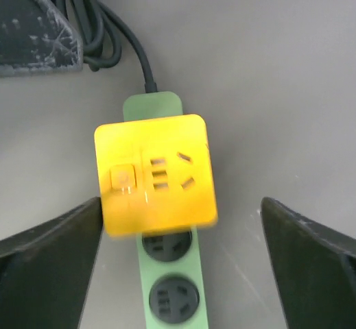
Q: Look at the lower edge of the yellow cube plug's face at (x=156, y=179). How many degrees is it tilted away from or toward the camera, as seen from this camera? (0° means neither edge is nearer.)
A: 2 degrees toward the camera
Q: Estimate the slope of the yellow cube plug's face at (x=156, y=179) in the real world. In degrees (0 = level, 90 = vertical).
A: 2 degrees
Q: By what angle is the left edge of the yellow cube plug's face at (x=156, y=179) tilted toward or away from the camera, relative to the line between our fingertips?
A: 2 degrees toward the camera
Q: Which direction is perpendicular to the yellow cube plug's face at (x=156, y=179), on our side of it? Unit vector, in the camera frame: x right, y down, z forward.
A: (0.00, -0.09, -1.00)
